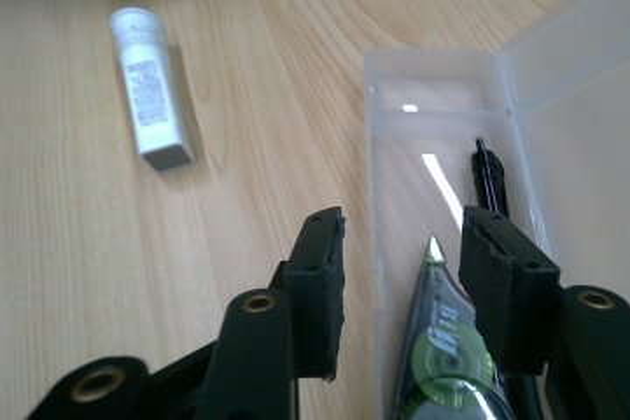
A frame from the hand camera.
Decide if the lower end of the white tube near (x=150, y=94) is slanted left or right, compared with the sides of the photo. Right.
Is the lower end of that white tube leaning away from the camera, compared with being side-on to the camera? No.
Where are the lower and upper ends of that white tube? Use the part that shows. (x=167, y=170) and (x=131, y=7)
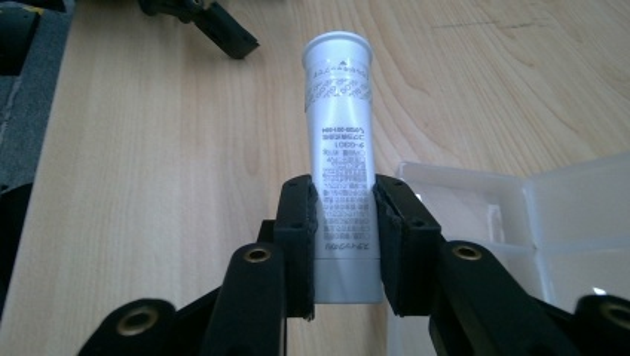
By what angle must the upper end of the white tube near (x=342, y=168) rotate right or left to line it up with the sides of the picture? Turn it 4 degrees right.
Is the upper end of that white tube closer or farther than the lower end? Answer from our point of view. Farther.
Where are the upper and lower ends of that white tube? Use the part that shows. (x=333, y=31) and (x=351, y=303)
